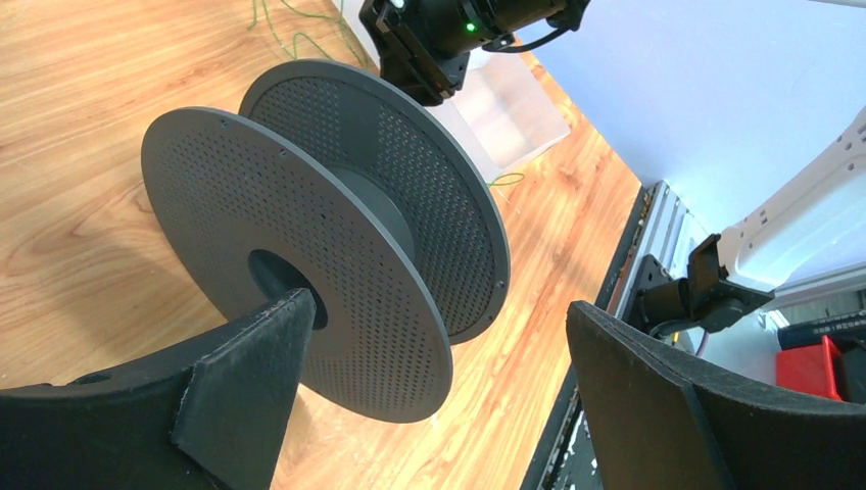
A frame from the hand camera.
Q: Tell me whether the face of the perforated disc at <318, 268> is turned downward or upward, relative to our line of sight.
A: down
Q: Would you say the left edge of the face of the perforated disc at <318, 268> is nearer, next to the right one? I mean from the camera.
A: nope
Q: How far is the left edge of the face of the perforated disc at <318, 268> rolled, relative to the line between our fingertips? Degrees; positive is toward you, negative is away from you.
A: -27
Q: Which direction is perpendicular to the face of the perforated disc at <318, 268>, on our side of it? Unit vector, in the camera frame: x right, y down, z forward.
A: (-0.48, 0.55, -0.68)
